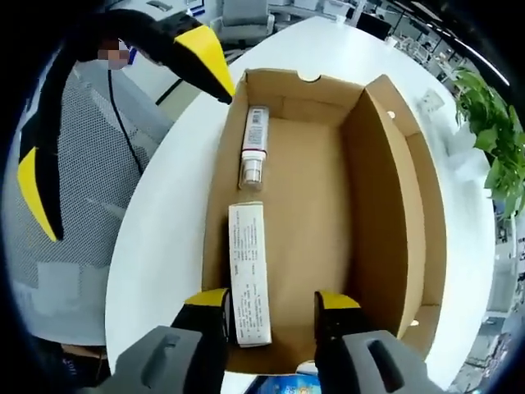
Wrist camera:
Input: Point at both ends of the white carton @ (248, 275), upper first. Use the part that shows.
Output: (244, 202) and (255, 346)
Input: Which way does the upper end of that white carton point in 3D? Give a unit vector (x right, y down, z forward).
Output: x=-0.06, y=-0.93, z=0.36
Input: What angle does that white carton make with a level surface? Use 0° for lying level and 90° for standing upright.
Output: 2 degrees.
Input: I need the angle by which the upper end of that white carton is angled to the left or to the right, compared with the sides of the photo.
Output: To the left by 4 degrees.
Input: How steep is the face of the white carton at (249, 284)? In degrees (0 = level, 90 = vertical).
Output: 3 degrees.
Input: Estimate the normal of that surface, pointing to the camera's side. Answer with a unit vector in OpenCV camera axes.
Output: x=0.05, y=-0.36, z=-0.93
